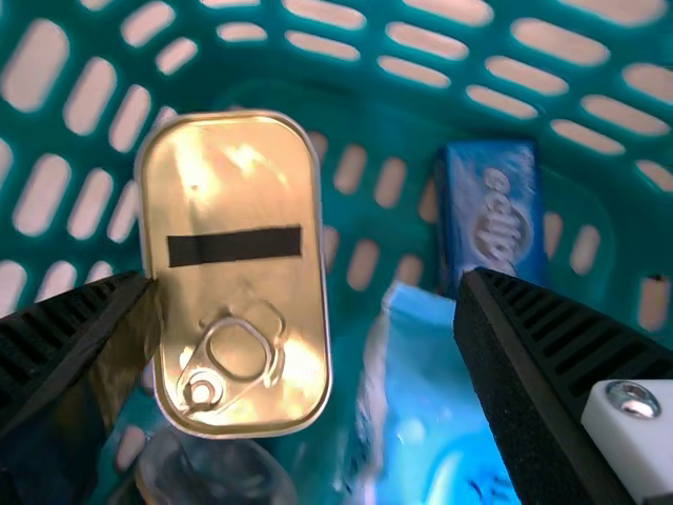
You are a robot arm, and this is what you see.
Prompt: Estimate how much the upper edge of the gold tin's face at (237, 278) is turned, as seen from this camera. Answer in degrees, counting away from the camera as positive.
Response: -6

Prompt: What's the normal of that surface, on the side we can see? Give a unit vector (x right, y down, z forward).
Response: (0.06, 0.05, -1.00)

